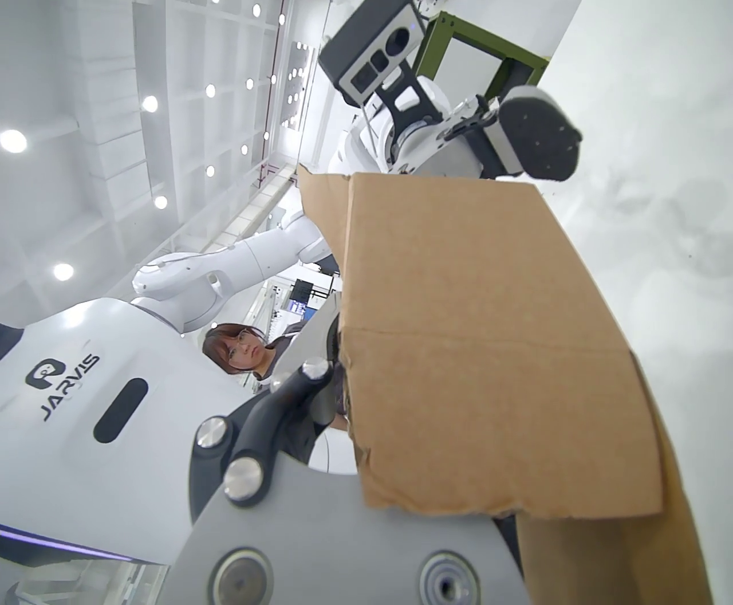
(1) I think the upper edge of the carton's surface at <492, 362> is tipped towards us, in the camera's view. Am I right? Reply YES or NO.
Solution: NO
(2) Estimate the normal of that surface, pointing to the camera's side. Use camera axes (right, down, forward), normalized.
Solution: (0.02, -0.54, -0.84)
